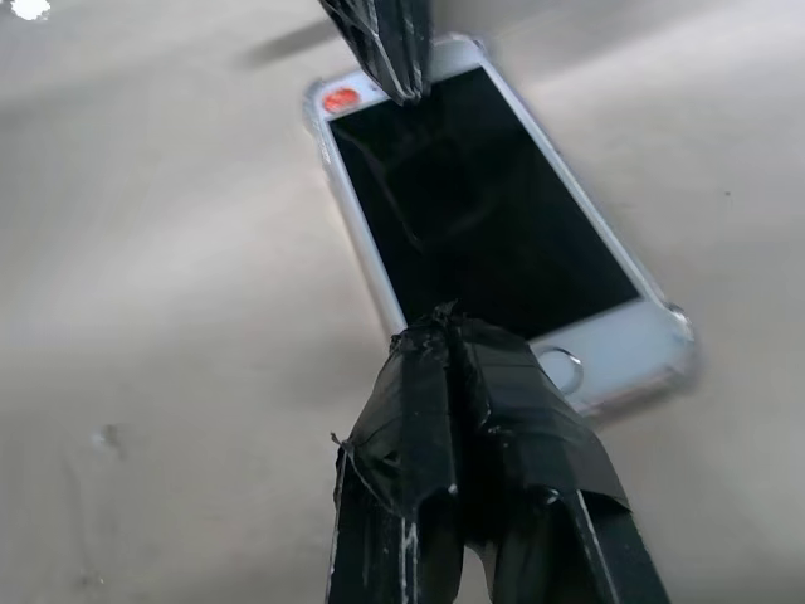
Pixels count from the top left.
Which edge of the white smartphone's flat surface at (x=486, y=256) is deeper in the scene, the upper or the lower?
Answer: upper
